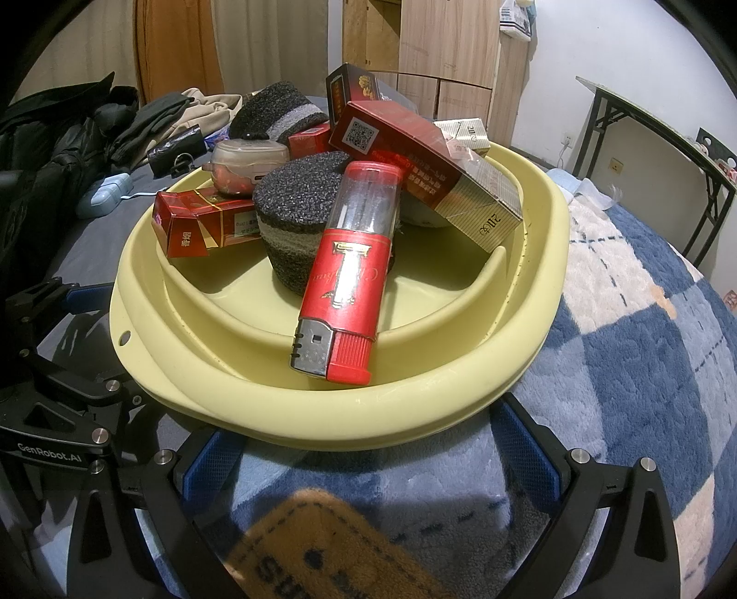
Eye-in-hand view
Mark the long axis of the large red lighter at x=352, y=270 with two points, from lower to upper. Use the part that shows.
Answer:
x=330, y=381 and x=377, y=161
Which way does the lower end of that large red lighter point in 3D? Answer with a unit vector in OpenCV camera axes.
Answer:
x=-0.16, y=0.92, z=-0.35
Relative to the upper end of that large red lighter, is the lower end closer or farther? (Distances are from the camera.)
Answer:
closer
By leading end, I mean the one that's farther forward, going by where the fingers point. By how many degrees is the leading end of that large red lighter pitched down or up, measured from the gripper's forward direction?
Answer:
up by 58 degrees
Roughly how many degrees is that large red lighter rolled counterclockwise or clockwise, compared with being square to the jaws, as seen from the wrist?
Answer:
clockwise by 11 degrees
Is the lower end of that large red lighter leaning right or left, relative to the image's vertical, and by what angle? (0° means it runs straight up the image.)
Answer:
left by 12 degrees
